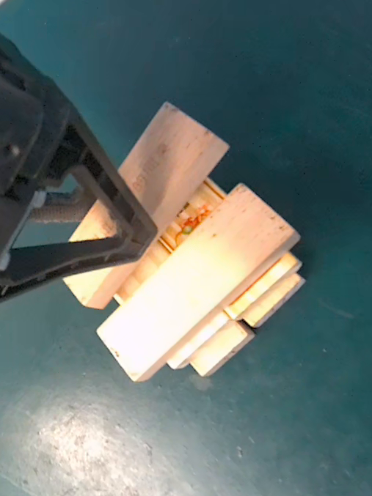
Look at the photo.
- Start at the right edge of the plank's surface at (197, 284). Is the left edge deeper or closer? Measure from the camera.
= Deeper.
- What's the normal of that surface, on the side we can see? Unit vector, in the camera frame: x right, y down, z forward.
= (-0.26, -0.12, -0.96)
